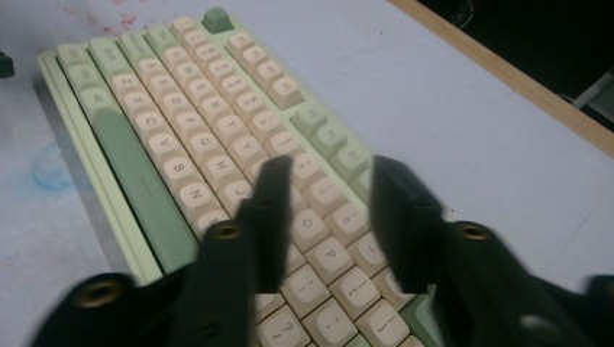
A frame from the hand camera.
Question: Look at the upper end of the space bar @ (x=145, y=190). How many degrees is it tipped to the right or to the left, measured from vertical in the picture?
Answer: 27° left

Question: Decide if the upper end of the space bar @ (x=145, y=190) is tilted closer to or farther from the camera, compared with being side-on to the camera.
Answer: Farther

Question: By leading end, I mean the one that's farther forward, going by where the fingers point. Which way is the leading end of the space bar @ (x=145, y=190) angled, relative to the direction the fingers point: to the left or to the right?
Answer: Left

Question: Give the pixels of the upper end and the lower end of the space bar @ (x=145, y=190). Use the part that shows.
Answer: (x=104, y=110) and (x=183, y=265)

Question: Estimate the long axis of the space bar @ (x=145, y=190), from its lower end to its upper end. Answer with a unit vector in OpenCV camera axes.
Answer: [-0.58, -0.71, 0.40]

